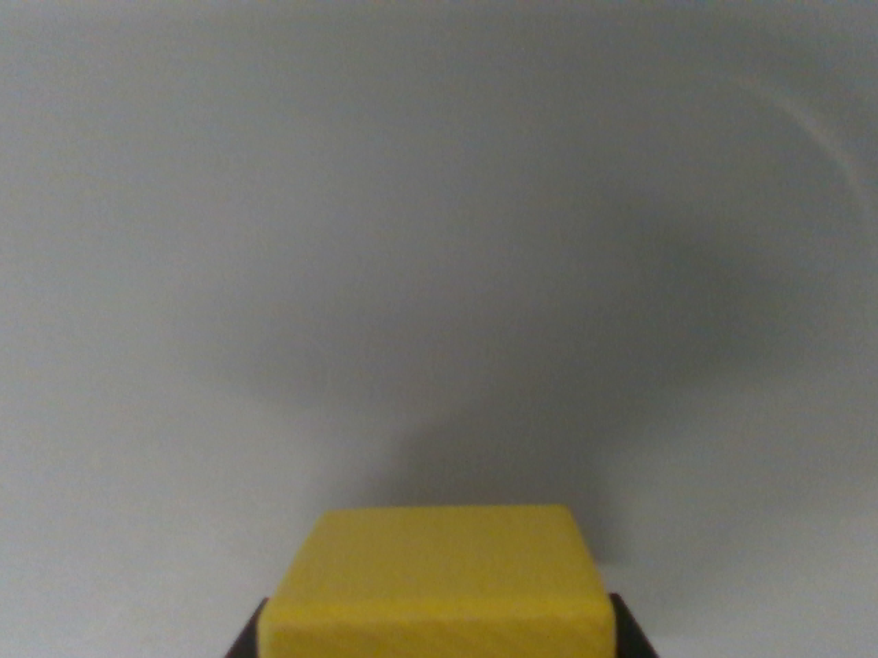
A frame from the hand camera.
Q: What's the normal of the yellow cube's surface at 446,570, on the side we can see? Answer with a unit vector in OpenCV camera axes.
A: [-0.01, -0.99, -0.12]
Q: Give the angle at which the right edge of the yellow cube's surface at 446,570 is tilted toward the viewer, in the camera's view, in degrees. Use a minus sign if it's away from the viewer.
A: 2
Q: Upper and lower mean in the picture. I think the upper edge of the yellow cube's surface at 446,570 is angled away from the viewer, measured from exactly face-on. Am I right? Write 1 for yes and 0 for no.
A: 1
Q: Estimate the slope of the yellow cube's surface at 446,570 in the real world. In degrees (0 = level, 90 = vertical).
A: 87 degrees
